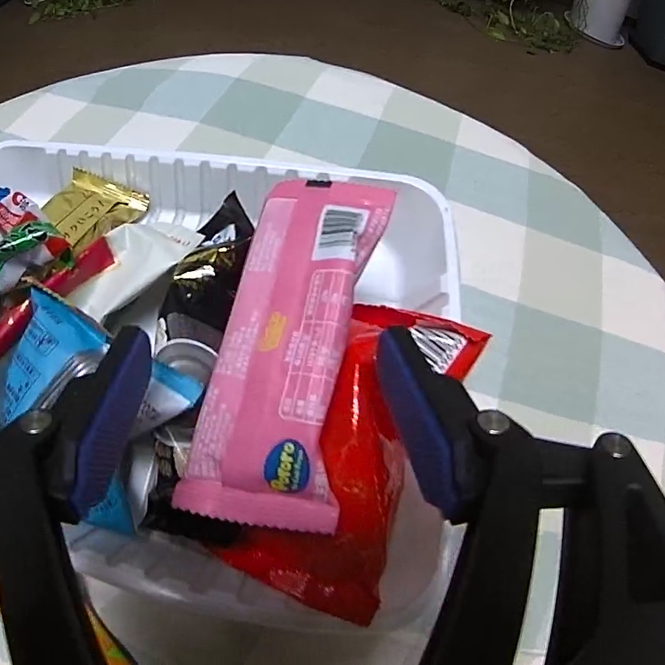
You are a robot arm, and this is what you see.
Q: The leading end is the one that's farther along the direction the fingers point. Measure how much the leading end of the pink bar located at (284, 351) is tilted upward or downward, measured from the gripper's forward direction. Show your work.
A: Ends: upper (324, 170); lower (238, 528)
Axis, lower to upper (right, down, forward): (0.18, -0.94, 0.30)
Fingers: (-0.15, -0.49, 0.86)
Result: 45 deg up
